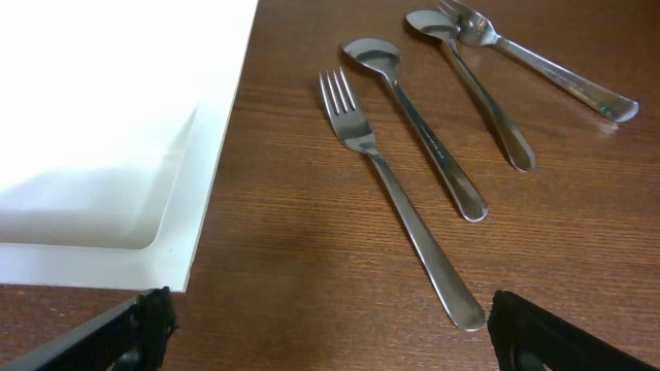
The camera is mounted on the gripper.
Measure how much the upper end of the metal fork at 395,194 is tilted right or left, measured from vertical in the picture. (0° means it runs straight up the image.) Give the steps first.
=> Ends: upper 320,73; lower 478,329
Result: left by 32°
